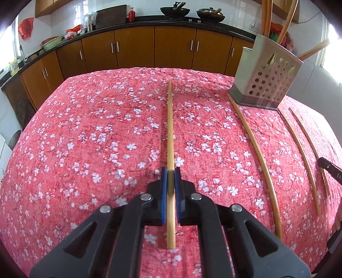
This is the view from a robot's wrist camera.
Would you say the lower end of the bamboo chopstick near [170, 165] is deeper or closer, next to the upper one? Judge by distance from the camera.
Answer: Closer
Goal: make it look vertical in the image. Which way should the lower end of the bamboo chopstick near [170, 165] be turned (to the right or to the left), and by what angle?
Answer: 0°
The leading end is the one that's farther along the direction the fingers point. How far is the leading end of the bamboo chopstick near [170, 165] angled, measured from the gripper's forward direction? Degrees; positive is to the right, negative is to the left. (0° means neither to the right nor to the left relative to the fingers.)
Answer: 0
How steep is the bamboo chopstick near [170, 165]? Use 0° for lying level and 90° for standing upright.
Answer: 1°
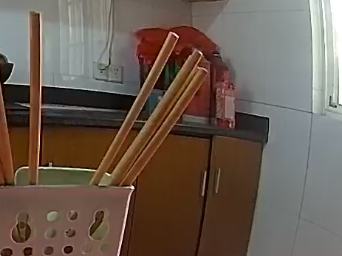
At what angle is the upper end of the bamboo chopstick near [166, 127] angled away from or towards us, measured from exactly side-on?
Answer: Towards by 6°
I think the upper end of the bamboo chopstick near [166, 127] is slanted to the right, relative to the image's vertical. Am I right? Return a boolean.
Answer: True
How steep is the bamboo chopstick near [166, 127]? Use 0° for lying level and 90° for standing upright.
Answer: 61°
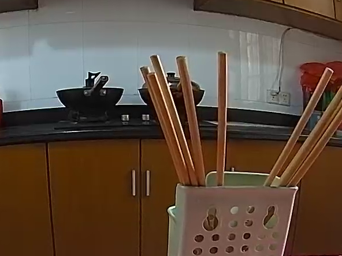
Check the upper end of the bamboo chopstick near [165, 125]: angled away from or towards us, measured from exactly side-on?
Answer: Towards
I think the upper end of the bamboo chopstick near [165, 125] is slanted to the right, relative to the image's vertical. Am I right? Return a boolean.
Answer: False
